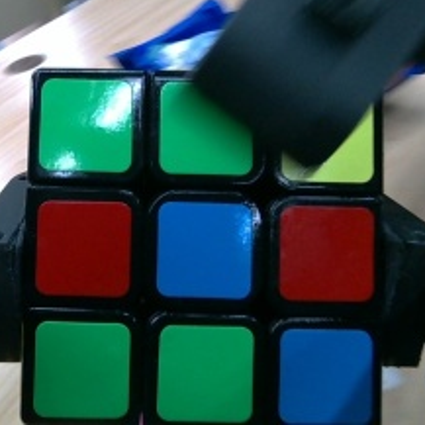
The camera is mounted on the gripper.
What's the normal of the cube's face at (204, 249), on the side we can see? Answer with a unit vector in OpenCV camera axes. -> x=0.12, y=0.12, z=-0.98
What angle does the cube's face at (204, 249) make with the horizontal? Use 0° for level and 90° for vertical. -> 54 degrees
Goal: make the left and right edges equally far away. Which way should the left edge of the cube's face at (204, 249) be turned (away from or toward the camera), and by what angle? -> turn it 6 degrees away from the camera
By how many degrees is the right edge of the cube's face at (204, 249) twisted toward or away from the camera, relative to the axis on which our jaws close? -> 3 degrees toward
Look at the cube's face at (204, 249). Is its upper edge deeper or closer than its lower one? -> closer
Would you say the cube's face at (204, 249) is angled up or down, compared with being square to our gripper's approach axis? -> up
